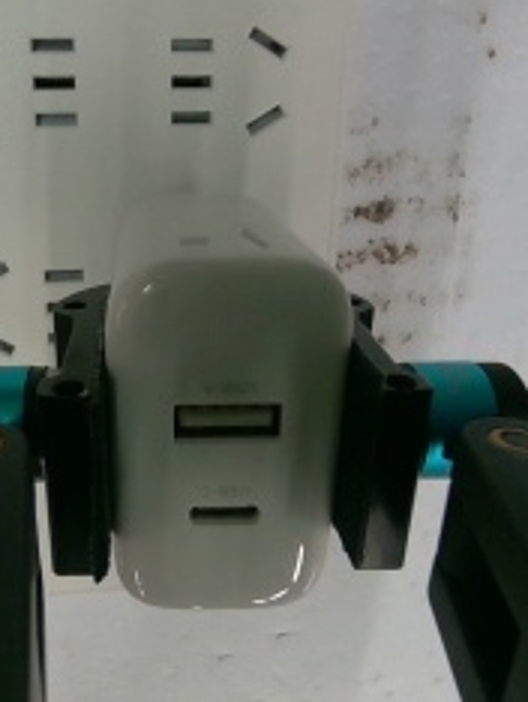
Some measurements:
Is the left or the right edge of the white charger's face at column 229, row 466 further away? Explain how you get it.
Normal (right, down, forward): (0.21, 0.33, -0.92)
Result: The right edge.
